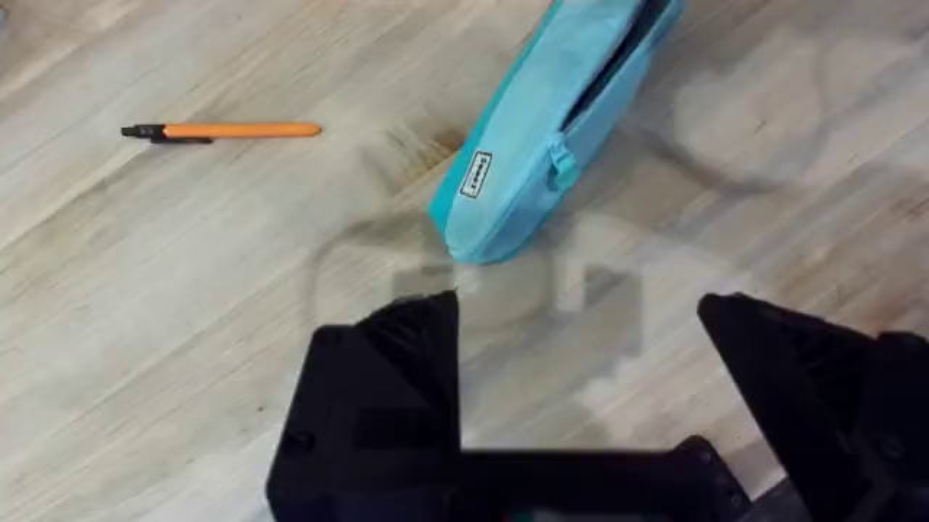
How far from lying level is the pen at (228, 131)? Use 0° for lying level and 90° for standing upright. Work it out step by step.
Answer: Ends: left (123, 134); right (320, 129)
Axis, right to left (right, down, forward): [-1.00, 0.04, -0.04]
Up: [0.03, 0.00, -1.00]
Result: 0 degrees
